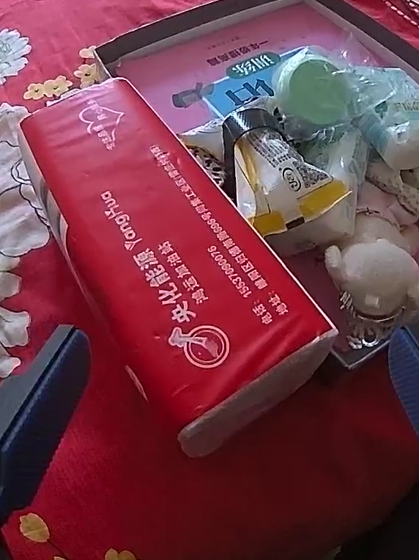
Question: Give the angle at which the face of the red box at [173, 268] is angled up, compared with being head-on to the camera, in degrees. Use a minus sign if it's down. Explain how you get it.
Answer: Normal (right, down, forward): [-0.01, -0.45, -0.89]
Result: 28

